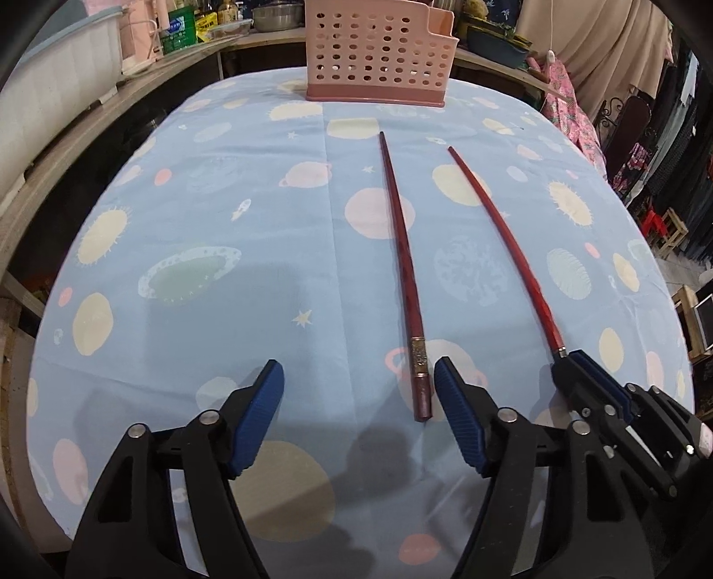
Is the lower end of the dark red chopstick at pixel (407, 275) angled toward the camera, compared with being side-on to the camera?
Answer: yes
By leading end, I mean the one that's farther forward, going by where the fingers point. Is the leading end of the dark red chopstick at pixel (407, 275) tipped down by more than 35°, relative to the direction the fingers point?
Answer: no
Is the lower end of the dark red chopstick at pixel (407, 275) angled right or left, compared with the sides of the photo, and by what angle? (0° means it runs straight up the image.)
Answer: right by 8°
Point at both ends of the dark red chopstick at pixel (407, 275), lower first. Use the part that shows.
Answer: (423, 421) and (381, 131)
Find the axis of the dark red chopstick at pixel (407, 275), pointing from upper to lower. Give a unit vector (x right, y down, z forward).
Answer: [0.03, 0.87, -0.50]
